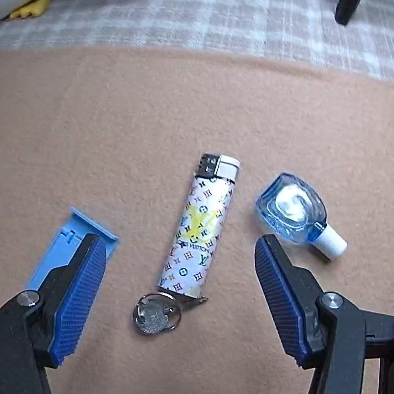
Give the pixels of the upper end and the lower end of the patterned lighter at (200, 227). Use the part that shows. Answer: (221, 154) and (177, 300)
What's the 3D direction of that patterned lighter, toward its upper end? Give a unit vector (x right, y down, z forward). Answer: (0.28, -0.93, 0.25)
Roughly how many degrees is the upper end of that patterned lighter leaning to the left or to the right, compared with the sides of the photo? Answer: Right by 17 degrees
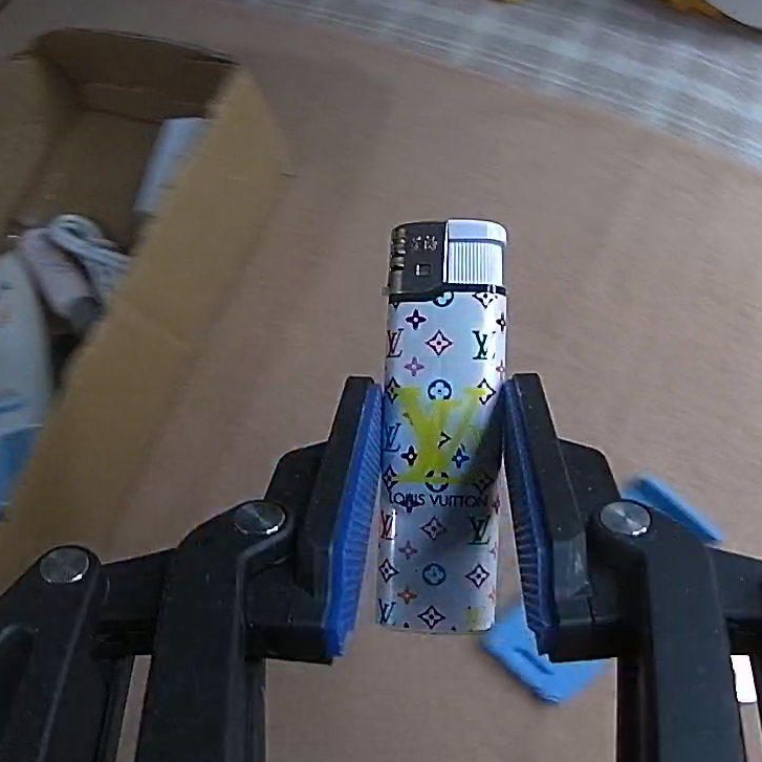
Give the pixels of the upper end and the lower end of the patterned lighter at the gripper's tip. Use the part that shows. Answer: (451, 220) and (438, 632)
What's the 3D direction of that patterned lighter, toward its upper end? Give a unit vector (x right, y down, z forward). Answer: (0.04, -1.00, -0.03)
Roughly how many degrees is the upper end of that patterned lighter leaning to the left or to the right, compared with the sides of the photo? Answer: Right by 2 degrees
